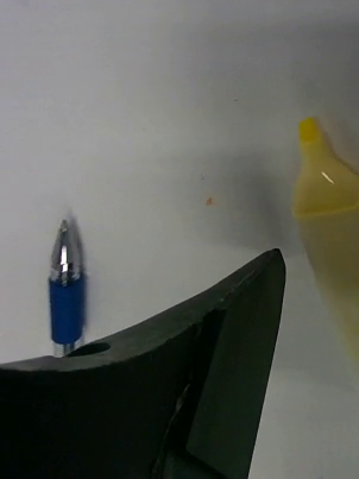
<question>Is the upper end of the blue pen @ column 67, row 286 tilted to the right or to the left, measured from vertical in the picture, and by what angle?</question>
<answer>1° to the left.</answer>
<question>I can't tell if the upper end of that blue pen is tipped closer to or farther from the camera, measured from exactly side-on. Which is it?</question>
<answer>Closer to the camera.</answer>
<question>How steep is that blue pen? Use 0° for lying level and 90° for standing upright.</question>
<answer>7°.</answer>
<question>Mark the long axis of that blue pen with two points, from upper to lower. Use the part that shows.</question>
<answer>column 67, row 220 and column 68, row 355</answer>
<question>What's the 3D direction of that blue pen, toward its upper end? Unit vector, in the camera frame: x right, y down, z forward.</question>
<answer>x=0.06, y=-0.86, z=-0.51</answer>
